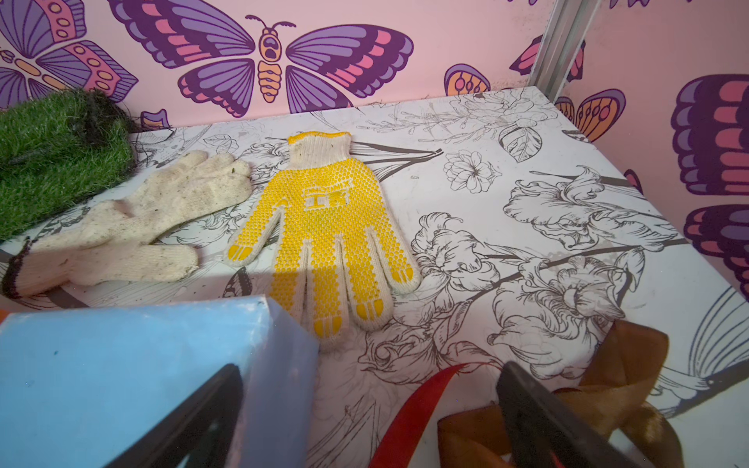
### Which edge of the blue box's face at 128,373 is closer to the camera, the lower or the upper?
The lower edge.

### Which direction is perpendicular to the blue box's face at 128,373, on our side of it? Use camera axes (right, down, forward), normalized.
(-0.06, -0.63, -0.78)

